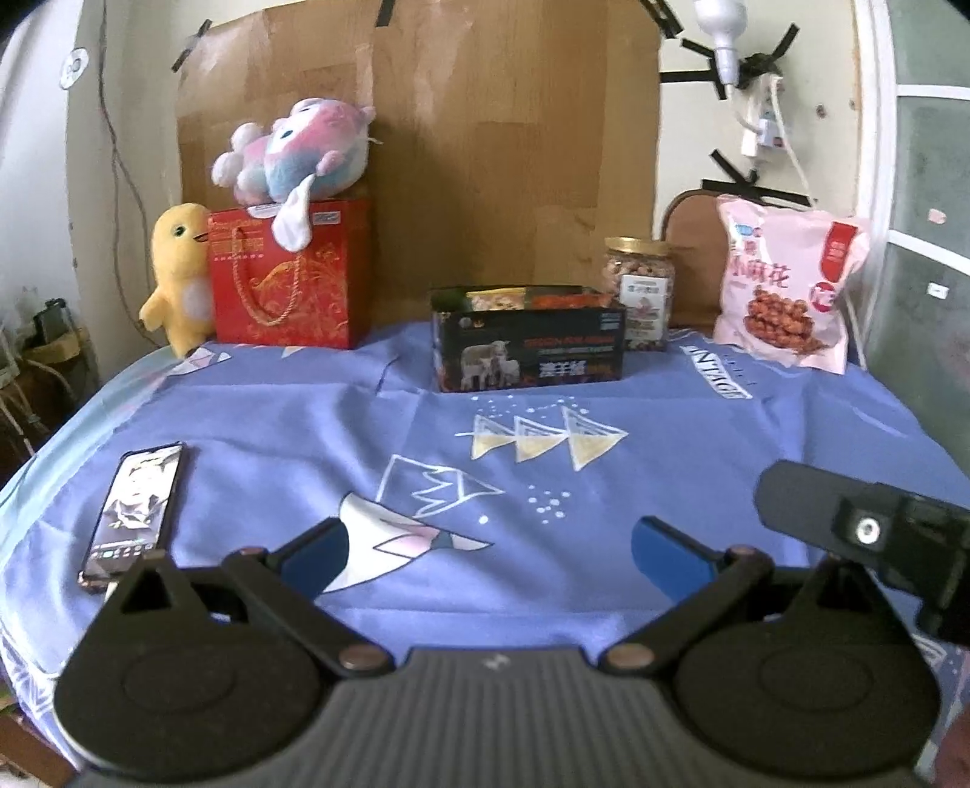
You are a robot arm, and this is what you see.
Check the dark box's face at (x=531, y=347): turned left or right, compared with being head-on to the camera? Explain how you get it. Normal (right, down, forward): (0.22, 0.41, -0.89)
Result: right
